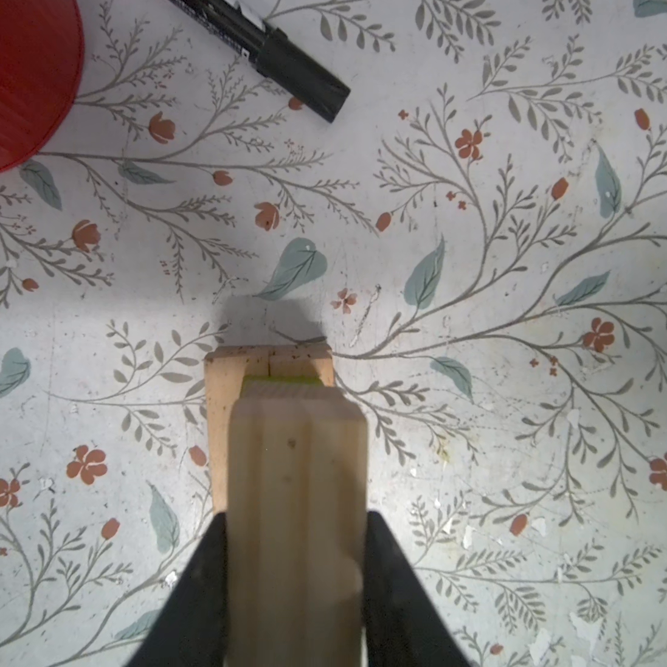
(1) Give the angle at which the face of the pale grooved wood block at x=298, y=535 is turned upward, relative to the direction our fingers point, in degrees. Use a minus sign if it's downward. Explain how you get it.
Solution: Normal (right, down, forward): (0.12, 0.01, -0.99)
Fingers: (-0.09, -0.51, 0.86)
Result: 30
